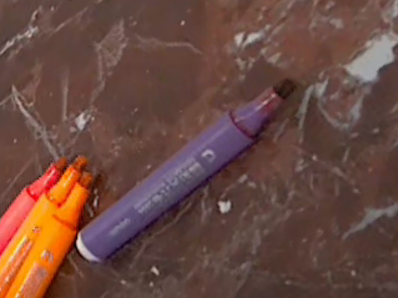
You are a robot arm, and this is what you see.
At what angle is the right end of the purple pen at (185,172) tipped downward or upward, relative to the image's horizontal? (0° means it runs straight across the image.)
up by 39°

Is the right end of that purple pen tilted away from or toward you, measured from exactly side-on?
toward

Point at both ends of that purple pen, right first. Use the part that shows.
(294,84) and (81,255)

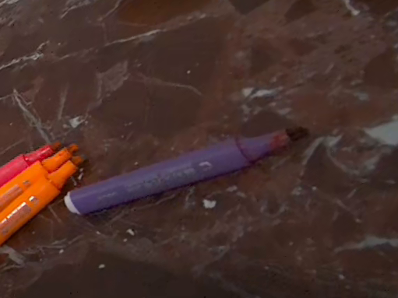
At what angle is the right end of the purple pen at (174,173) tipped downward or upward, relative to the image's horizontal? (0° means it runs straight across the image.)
up by 17°

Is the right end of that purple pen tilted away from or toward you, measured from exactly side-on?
toward

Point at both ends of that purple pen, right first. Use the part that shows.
(306,132) and (67,206)

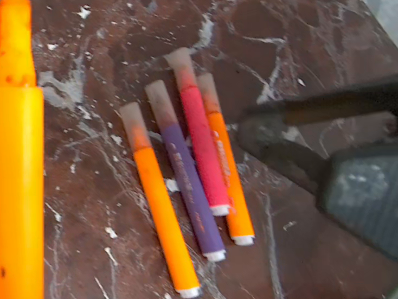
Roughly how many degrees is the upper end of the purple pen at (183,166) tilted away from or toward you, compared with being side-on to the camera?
away by 6°

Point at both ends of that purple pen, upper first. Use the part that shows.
(153,82) and (217,261)

